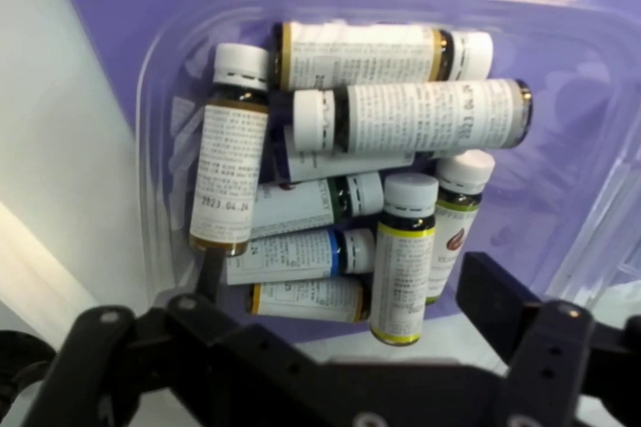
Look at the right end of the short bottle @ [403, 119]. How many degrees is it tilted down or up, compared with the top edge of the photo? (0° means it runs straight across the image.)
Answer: up by 3 degrees
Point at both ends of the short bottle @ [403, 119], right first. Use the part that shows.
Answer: [531, 112] and [293, 124]
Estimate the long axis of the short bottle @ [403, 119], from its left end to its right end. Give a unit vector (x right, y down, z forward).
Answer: x=1.00, y=-0.03, z=0.06
